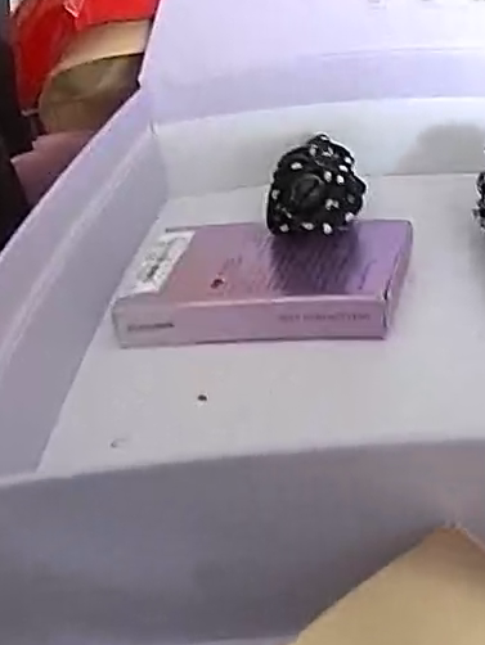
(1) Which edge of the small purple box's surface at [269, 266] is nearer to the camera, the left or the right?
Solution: the right edge
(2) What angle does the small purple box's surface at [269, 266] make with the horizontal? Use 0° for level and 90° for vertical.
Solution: 0 degrees
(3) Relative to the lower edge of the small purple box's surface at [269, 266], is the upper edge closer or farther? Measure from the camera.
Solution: farther
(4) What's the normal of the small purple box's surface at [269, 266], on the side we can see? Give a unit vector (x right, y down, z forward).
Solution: [-0.18, -0.80, -0.57]
